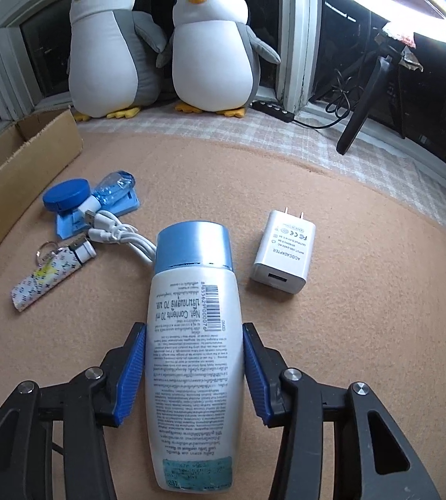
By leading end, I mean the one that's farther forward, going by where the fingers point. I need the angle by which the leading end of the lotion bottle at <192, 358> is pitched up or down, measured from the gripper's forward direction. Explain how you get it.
Ends: upper <194, 220>; lower <190, 493>
Axis, lower to upper (right, down, forward): (-0.04, -0.89, 0.46)
Fingers: (-0.12, -0.19, 0.97)
Result: up by 52 degrees
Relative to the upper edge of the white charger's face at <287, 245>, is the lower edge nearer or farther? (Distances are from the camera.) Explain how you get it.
Normal (right, down, forward): (0.02, -0.56, -0.83)
Result: nearer
